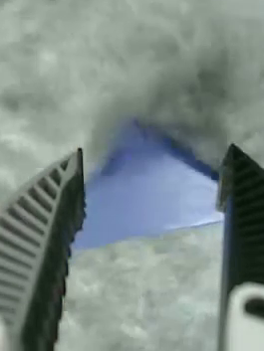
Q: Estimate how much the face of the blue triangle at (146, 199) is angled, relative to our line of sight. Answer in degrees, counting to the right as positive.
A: 0
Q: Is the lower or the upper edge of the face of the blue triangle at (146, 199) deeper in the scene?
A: Lower
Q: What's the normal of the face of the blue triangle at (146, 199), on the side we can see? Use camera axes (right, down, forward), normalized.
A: x=-0.03, y=0.53, z=-0.85
